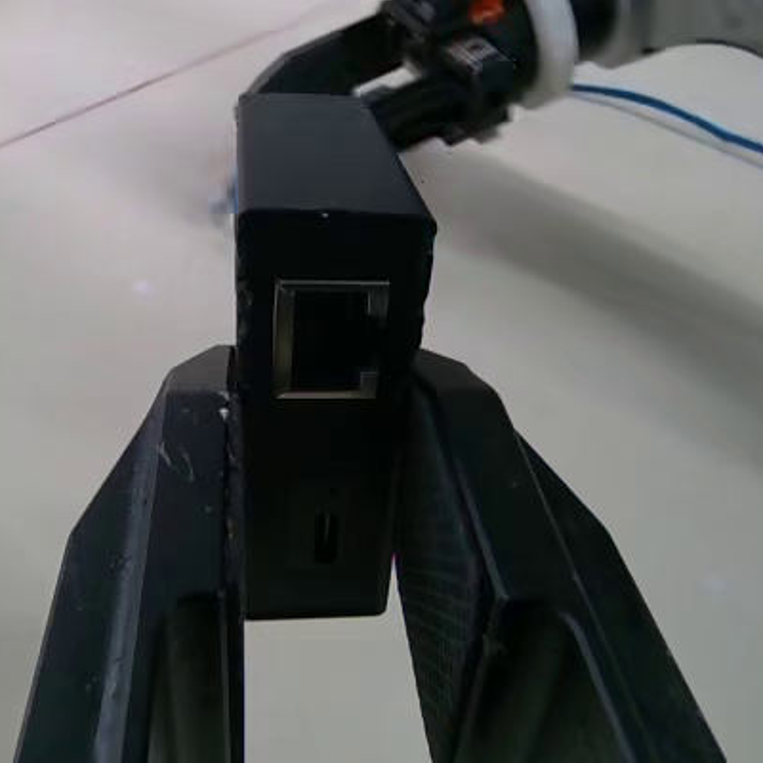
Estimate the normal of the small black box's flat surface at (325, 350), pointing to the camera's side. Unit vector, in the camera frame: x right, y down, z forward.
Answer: [0.19, 0.40, -0.90]
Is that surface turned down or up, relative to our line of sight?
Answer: Down.
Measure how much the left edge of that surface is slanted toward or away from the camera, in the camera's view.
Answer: 8 deg toward.
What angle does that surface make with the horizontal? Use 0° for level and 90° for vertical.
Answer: 68 deg.
